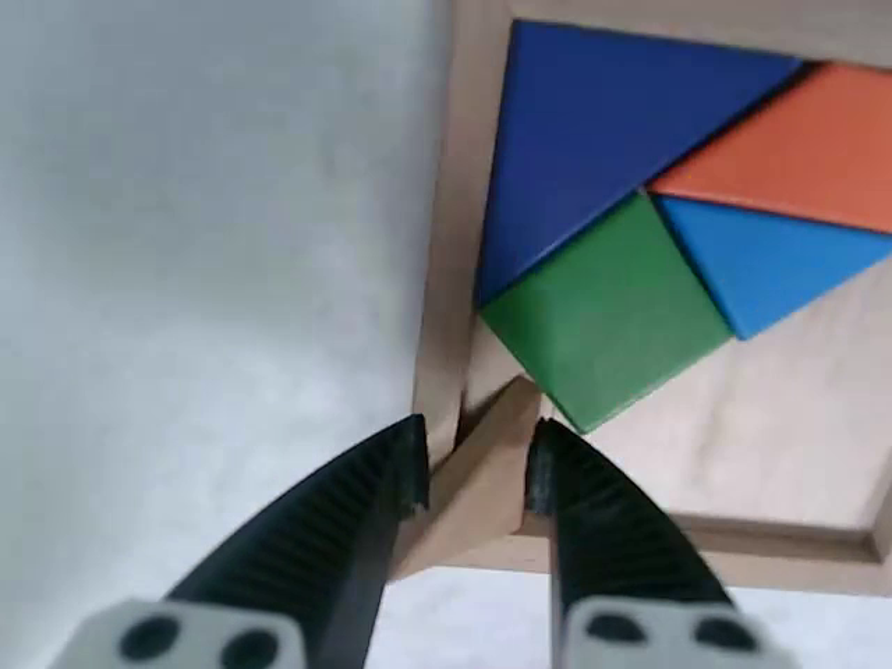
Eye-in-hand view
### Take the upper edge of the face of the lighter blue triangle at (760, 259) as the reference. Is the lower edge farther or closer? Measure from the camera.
farther

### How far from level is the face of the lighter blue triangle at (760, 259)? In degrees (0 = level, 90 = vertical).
6 deg

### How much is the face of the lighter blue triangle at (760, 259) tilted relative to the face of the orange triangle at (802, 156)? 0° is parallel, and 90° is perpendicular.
3 deg

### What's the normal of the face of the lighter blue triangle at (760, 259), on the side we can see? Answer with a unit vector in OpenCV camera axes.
(0.00, 0.29, -0.96)

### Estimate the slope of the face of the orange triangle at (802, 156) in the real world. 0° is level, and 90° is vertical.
8 deg

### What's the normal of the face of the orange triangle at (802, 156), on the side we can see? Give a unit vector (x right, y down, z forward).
(0.02, 0.24, -0.97)

